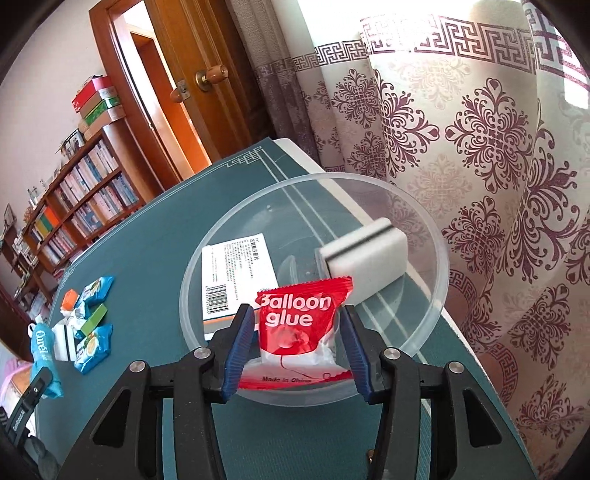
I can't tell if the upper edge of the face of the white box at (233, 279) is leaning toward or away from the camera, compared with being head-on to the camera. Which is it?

Away

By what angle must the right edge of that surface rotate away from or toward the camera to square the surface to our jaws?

Turn it away from the camera by 4 degrees

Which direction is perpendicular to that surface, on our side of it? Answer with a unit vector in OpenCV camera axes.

[-0.07, -0.73, -0.68]

